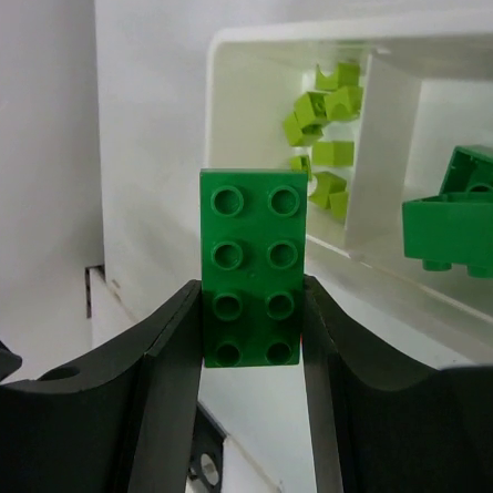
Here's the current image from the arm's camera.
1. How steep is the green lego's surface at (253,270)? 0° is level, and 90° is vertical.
59°
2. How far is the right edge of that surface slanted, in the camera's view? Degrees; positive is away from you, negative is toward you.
4
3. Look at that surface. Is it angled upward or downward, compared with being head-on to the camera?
downward
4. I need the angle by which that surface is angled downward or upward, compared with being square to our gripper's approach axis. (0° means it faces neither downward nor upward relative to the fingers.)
40° upward
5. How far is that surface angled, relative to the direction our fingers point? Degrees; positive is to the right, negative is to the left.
8
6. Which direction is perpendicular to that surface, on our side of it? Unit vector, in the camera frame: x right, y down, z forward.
(0.05, 0.20, -0.98)
